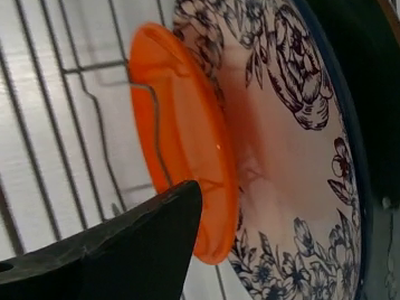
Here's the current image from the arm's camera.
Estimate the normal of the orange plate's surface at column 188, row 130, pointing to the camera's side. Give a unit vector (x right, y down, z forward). x=-0.90, y=0.25, z=-0.37
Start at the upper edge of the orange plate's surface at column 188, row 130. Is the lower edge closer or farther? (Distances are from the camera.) farther
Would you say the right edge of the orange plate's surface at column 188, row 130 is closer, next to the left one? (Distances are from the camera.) yes
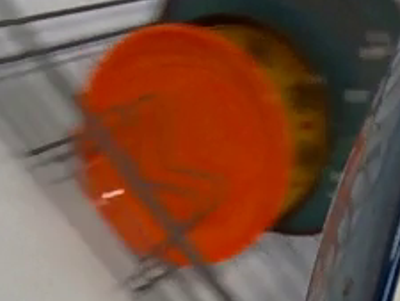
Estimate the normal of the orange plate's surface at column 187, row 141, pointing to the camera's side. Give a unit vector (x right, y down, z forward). x=-0.38, y=0.05, z=-0.92
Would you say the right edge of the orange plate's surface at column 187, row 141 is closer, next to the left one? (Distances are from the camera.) yes
